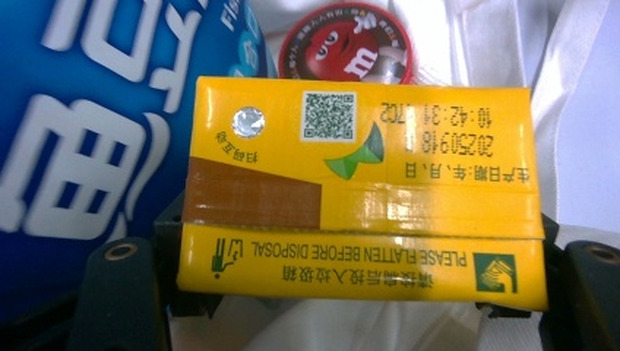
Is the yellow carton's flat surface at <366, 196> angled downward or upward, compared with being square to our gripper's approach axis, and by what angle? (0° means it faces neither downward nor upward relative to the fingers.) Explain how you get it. Normal (right, down, forward): x=-0.04, y=-0.19, z=-0.98
Fingers: x=0.00, y=-0.32, z=0.95
Result: Upward by 29°.
